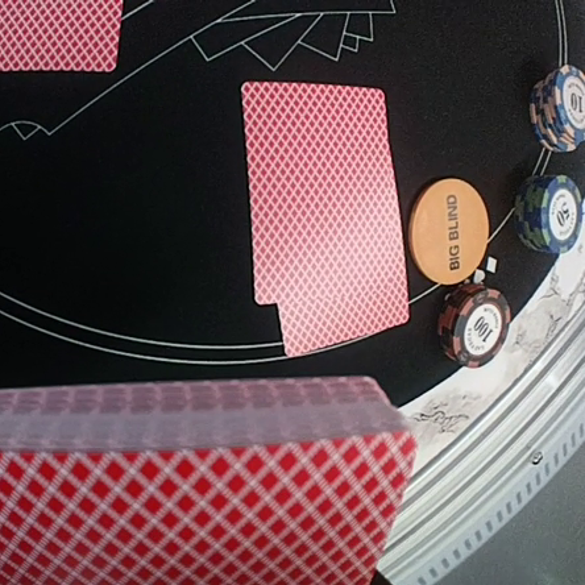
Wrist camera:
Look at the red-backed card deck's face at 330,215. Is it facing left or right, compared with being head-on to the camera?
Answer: Right
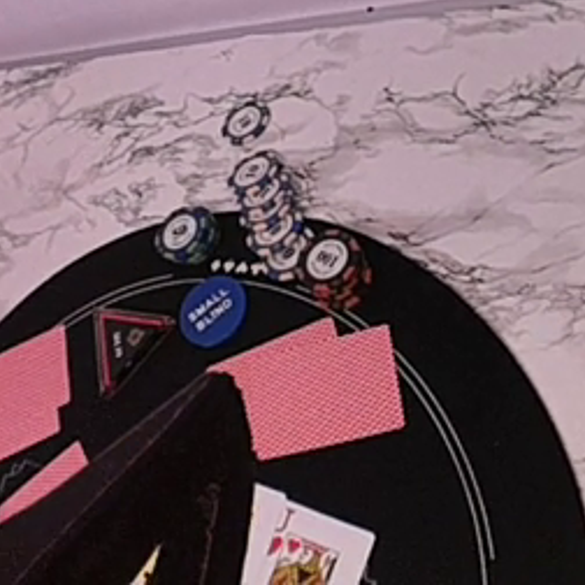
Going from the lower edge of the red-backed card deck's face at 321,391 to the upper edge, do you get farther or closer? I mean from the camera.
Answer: Farther
